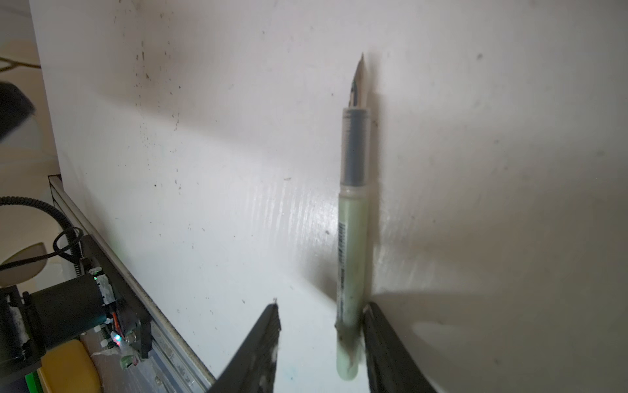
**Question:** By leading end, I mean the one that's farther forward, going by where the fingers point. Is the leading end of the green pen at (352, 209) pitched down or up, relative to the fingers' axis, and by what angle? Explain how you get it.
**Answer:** Ends: upper (357, 55); lower (346, 380)
Axis, lower to upper (right, down, forward): [0.00, -0.98, -0.20]
Fingers: [0.02, -0.47, 0.88]
Result: 74 degrees up

